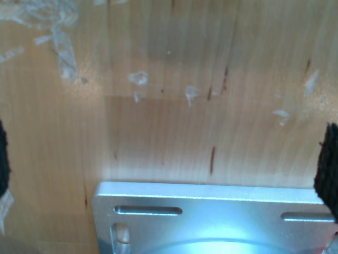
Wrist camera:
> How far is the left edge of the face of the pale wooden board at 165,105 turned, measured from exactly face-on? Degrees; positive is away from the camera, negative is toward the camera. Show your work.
Normal (right, down, forward): x=-0.04, y=0.58, z=-0.81
Result: 4
